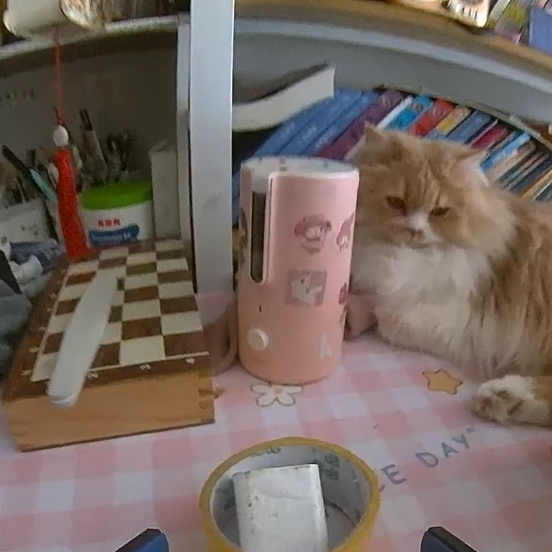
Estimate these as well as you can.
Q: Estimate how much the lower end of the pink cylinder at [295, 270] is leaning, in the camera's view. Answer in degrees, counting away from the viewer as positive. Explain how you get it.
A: Ends: lower [289, 384]; upper [300, 157]
Axis, upper to lower (right, down, forward): [-0.02, 0.92, 0.38]
Result: 23
